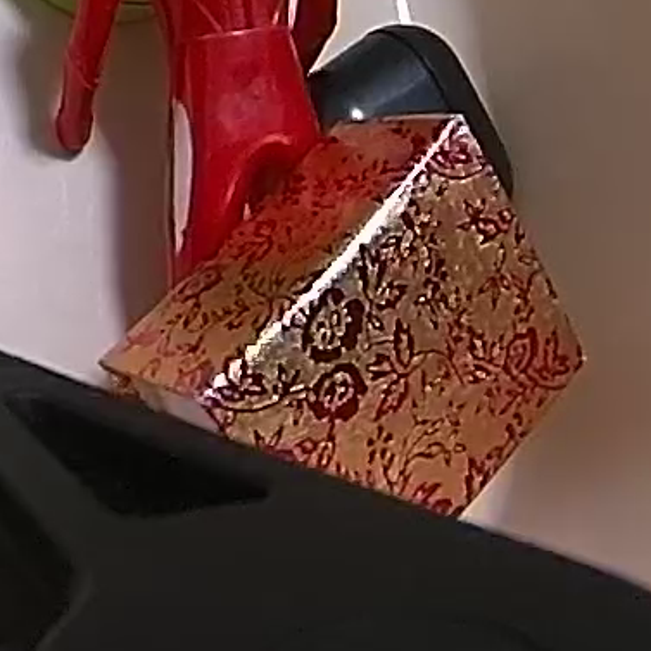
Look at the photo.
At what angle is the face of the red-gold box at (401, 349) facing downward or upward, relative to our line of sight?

9 degrees down.

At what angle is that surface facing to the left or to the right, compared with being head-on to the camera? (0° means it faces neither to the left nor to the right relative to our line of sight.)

36 degrees right.

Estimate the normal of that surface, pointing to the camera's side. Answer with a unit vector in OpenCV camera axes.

[0.54, 0.11, -0.84]

